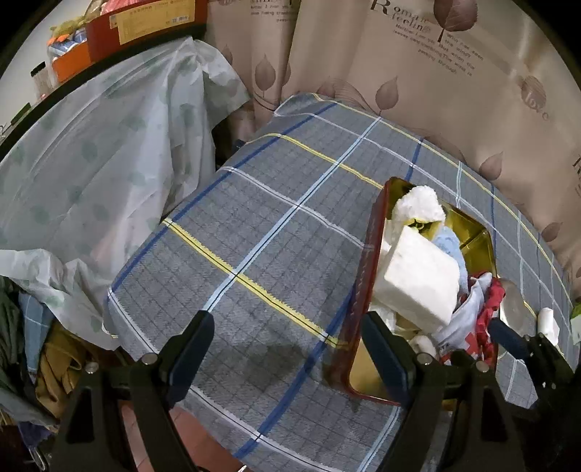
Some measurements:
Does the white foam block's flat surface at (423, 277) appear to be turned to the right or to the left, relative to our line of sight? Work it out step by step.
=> Normal (right, down, forward): [0.09, -0.60, -0.79]
Result: right
